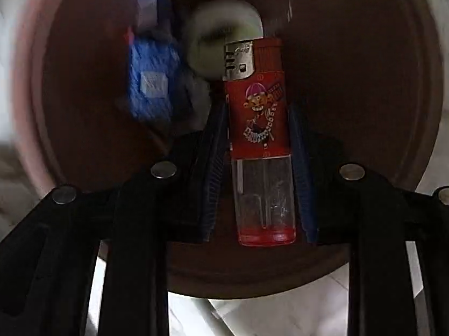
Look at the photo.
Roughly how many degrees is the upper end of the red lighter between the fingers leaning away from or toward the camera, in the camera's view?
2° toward the camera.

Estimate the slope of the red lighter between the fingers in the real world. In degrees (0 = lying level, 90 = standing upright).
12°.

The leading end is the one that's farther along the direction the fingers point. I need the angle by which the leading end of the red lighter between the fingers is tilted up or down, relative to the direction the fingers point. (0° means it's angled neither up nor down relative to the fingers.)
56° up.

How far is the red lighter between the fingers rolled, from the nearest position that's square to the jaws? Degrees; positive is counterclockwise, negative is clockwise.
6

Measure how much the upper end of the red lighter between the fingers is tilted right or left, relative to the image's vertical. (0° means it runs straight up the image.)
5° left.

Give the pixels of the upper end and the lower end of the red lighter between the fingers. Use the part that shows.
(x=251, y=38) and (x=269, y=246)

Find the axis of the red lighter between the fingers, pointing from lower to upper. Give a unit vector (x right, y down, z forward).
x=-0.07, y=-0.99, z=-0.10

